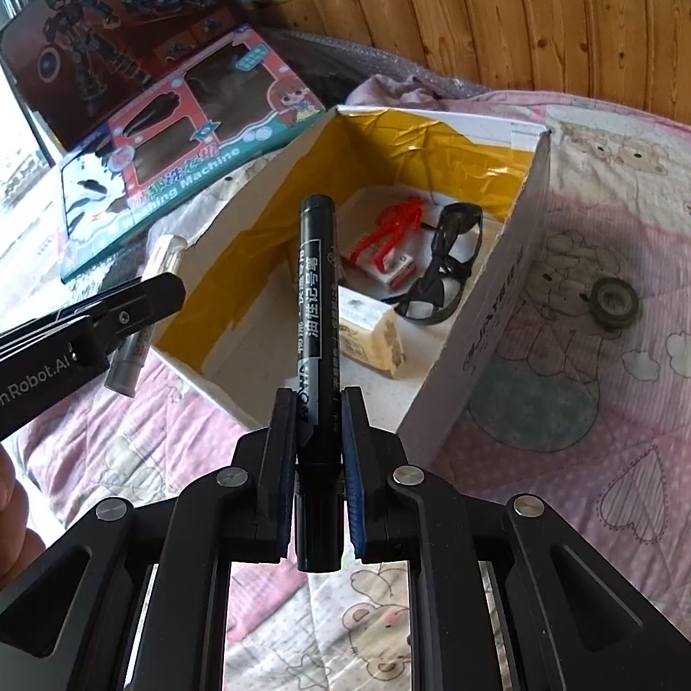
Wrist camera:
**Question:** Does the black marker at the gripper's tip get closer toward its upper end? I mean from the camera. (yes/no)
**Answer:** no

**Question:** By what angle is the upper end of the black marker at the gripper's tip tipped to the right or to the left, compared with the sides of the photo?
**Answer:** 0°

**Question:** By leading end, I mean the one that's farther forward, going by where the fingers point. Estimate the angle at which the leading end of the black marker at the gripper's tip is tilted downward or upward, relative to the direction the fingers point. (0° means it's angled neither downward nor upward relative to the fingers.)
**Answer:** 46° upward

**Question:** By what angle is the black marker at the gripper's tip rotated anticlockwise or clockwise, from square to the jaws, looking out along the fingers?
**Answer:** 0°

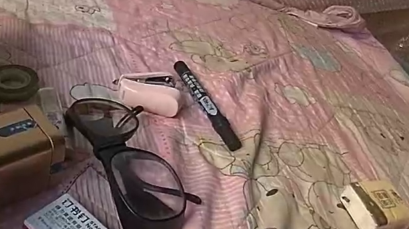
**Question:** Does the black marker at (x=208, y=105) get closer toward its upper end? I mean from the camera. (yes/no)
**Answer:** no

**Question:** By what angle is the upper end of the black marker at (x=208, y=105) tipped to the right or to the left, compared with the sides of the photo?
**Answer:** 35° to the left

